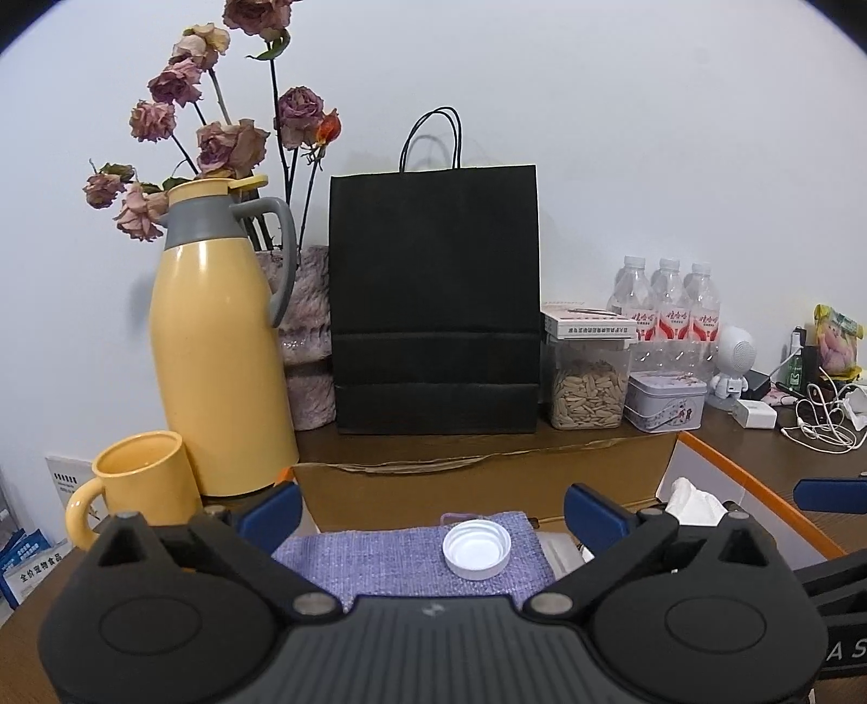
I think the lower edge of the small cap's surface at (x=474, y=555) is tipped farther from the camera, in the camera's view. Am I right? no
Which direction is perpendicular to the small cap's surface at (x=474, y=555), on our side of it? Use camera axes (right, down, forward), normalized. x=-0.08, y=-0.87, z=-0.49
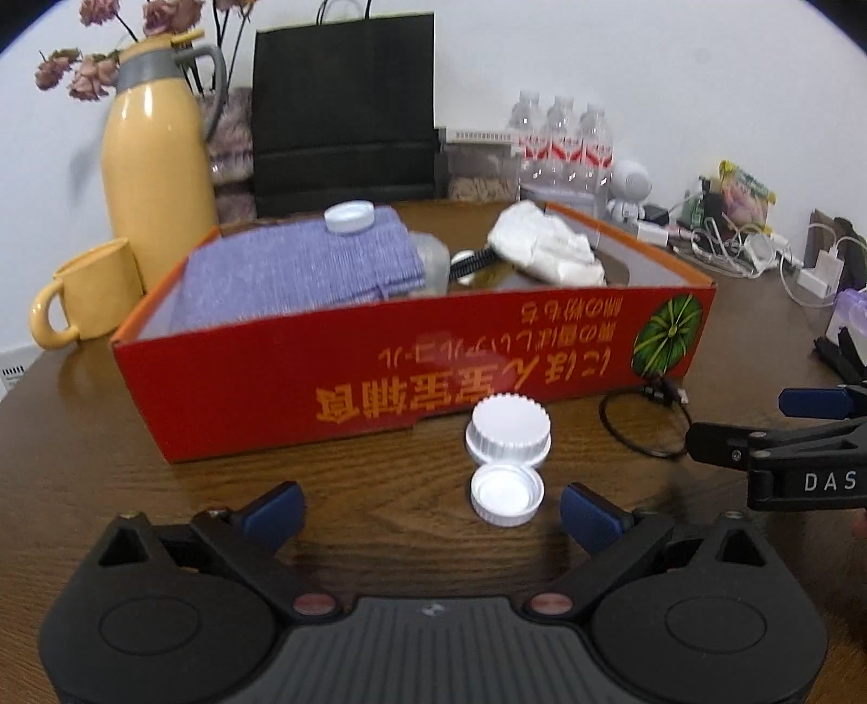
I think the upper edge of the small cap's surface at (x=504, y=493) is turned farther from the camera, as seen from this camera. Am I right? yes
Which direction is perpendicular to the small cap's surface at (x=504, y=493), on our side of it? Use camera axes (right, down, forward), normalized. x=0.04, y=-0.80, z=-0.60
